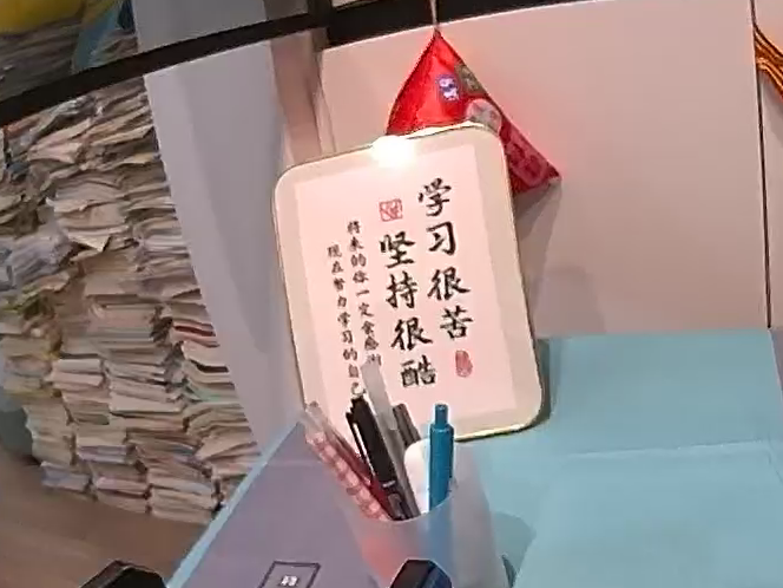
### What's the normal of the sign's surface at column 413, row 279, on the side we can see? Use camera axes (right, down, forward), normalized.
(-0.22, -0.05, -0.97)

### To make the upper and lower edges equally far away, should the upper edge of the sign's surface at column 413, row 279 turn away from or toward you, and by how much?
Turn it 4° toward me.

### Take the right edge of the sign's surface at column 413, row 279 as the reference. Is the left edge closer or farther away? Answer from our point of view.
Farther away.

